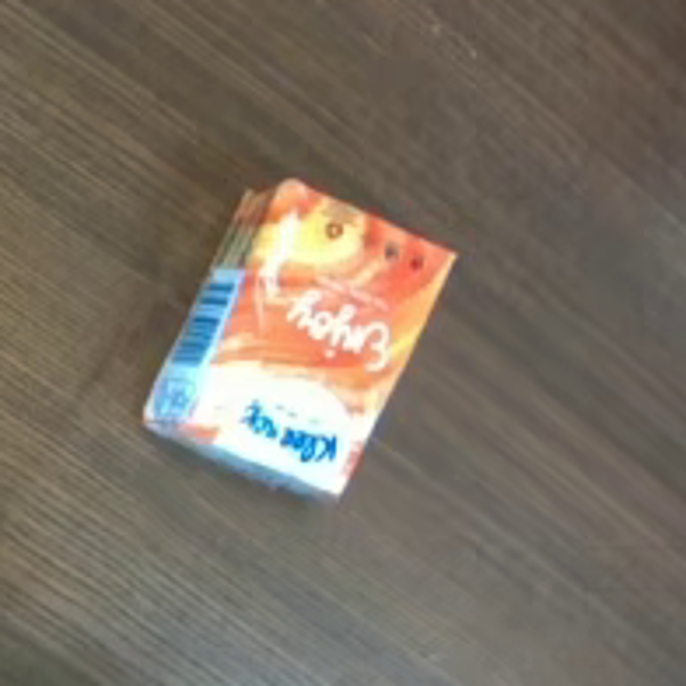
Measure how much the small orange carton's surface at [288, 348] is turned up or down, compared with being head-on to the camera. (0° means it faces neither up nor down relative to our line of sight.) 3 degrees up
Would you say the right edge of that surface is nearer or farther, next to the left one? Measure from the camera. farther
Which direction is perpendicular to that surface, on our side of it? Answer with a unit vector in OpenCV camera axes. x=0.39, y=-0.05, z=-0.92
